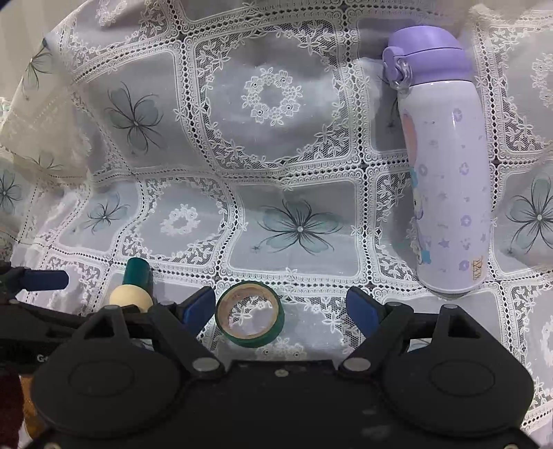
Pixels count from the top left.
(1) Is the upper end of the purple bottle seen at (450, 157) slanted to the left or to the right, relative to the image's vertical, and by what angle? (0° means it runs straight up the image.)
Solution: 8° to the left
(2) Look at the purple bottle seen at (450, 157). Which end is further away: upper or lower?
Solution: the lower end
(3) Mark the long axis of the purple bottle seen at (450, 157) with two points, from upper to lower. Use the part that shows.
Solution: (415, 26) and (453, 295)
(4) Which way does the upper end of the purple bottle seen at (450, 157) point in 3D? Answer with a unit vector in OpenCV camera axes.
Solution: (-0.25, -0.93, -0.26)
